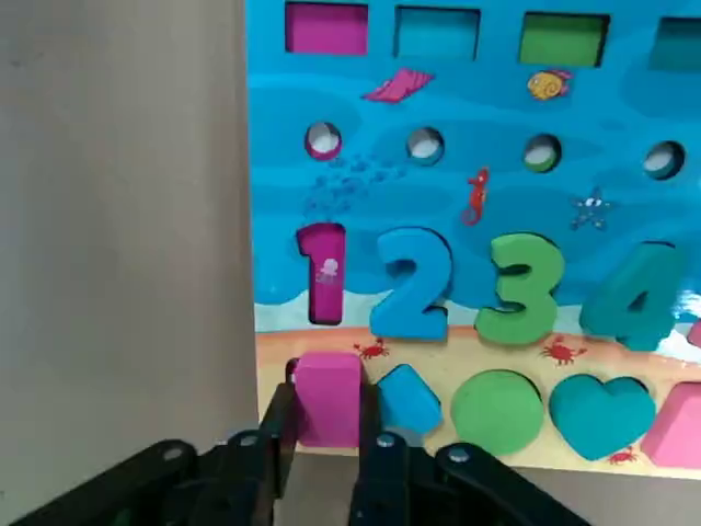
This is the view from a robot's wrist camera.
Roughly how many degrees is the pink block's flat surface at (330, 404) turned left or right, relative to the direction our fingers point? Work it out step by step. Normal (right, down, forward): x=0.00, y=0.14, z=-0.99
Fingers: x=0.02, y=-0.11, z=0.99
Result: Right by 1 deg.
